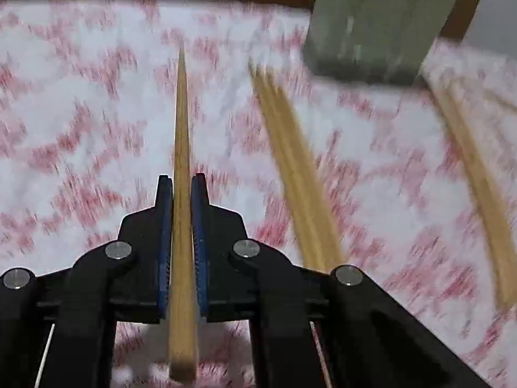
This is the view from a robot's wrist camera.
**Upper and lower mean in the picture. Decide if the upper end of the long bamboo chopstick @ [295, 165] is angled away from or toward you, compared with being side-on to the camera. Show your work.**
Ends: upper [257, 60]; lower [326, 273]
Axis, lower to upper (right, down, forward): x=-0.21, y=-0.86, z=0.46
Result: Away.

